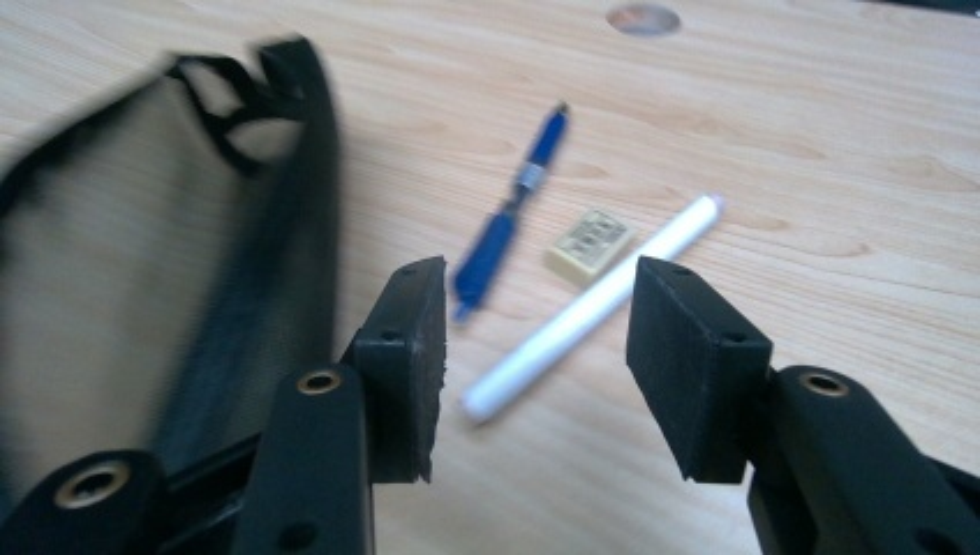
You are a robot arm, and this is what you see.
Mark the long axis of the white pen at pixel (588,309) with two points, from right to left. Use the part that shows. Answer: (719,196) and (466,415)
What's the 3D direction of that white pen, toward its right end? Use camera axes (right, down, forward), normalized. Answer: x=0.73, y=-0.53, z=0.43
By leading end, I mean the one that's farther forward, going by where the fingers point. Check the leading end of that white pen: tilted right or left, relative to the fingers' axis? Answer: right
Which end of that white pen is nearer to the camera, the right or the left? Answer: left
